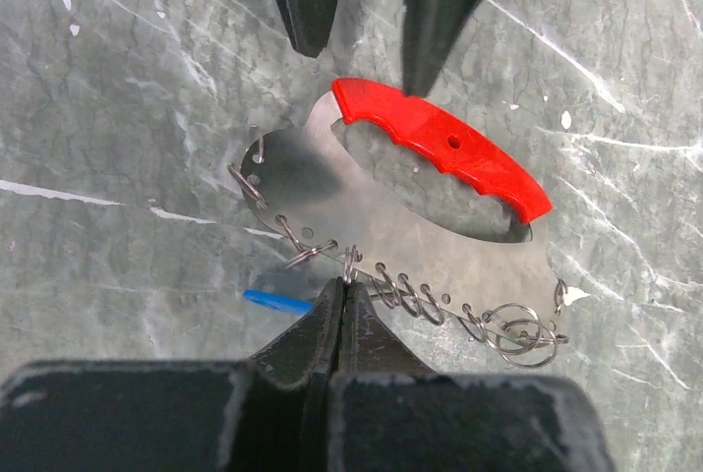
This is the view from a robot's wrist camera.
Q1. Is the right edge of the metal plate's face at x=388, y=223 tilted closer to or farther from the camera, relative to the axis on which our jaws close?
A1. farther

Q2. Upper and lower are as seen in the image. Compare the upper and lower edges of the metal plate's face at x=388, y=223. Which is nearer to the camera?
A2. lower

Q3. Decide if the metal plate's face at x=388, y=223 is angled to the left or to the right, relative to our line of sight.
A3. right

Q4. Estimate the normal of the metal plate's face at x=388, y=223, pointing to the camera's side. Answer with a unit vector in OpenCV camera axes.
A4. x=0.30, y=-0.29, z=-0.91

